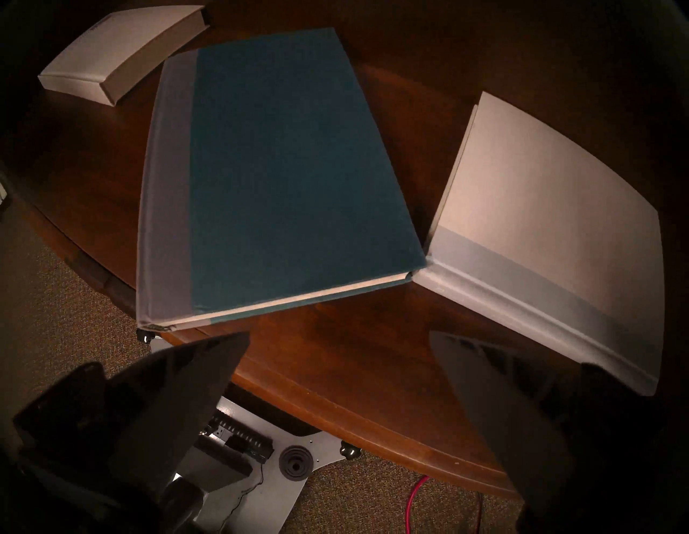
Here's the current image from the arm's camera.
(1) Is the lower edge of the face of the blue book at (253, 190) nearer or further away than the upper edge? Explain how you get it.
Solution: Normal (right, down, forward): (0.06, -0.31, -0.95)
Result: Nearer
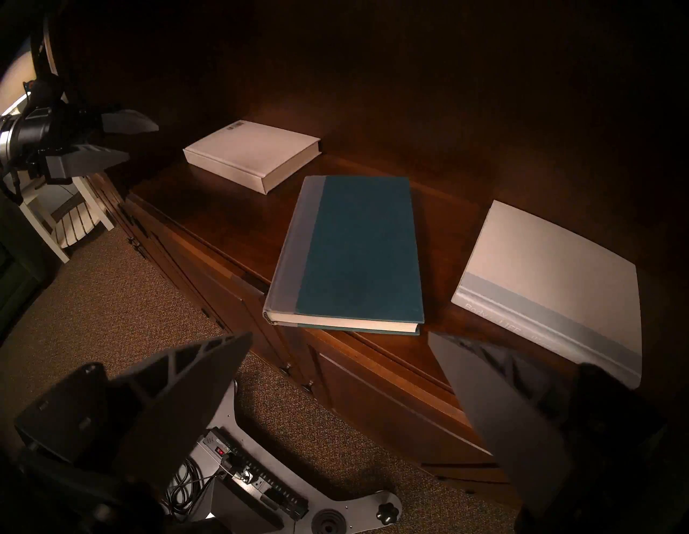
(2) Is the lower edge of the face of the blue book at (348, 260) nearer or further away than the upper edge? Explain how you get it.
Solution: Normal (right, down, forward): (-0.04, -0.62, -0.79)
Result: Nearer
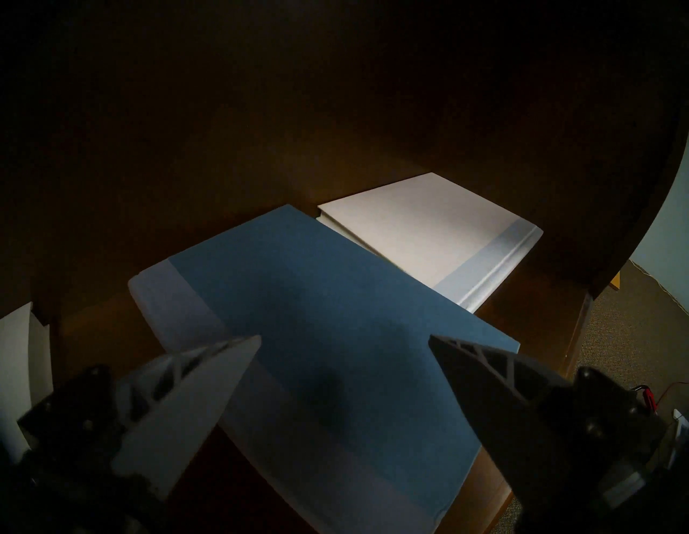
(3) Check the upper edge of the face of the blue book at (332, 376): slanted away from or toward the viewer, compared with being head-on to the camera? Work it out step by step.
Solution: Normal (right, down, forward): (0.11, -0.73, -0.68)
Result: Away
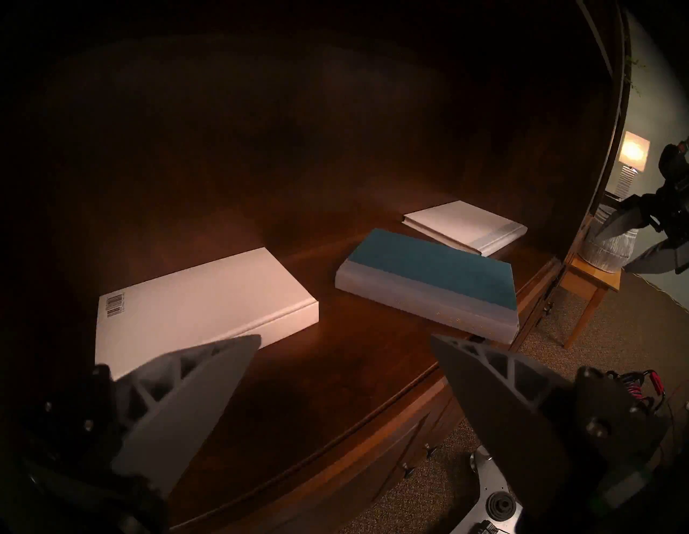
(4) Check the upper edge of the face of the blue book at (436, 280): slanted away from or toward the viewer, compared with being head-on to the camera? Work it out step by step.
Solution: Normal (right, down, forward): (0.06, -0.82, -0.57)
Result: Away
